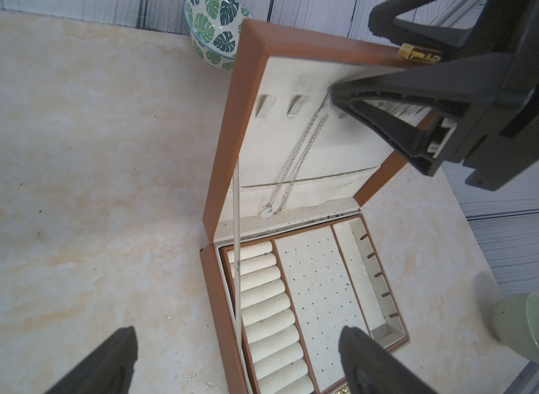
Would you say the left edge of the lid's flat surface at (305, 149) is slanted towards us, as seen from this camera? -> Yes.
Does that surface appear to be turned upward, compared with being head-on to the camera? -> No.
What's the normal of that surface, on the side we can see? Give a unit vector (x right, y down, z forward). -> (0.42, 0.80, -0.42)
